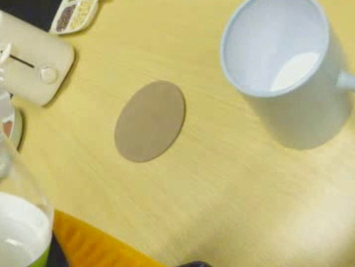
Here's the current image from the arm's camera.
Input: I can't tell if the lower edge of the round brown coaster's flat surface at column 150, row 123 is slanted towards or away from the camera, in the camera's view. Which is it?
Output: Towards the camera
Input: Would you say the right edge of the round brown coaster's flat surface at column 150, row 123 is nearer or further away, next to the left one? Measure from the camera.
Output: Nearer
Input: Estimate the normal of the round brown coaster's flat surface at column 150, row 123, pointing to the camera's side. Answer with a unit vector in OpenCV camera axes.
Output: [-0.59, -0.37, -0.72]
